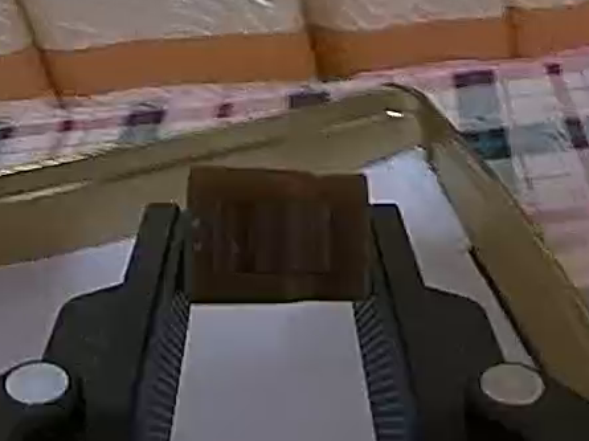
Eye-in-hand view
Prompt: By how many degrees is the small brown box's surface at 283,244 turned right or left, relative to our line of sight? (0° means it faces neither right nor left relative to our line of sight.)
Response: 5° right

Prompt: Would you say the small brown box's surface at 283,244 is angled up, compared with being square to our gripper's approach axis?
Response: yes

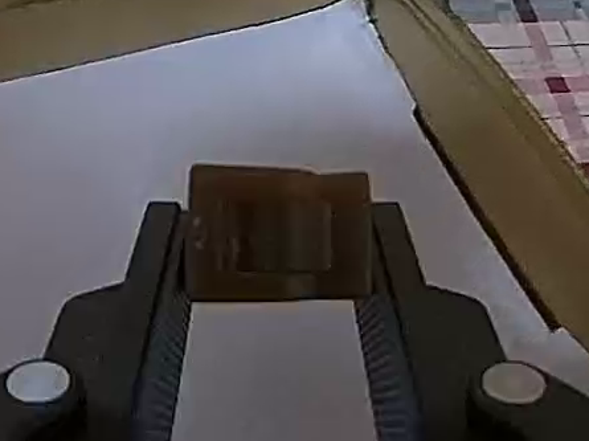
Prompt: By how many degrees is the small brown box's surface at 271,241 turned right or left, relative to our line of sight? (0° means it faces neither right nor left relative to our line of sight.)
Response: 0°

